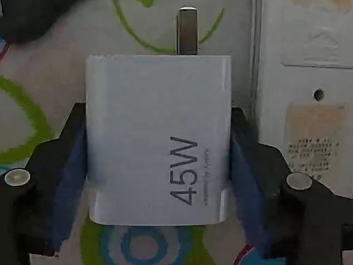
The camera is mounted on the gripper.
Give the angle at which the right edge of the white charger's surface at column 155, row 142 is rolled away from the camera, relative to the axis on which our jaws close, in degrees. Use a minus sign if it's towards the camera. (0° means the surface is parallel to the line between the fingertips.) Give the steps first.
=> Normal (right, down, forward): x=0.05, y=0.18, z=-0.98
Line between the fingertips: x=1.00, y=-0.01, z=0.08
Result: -2
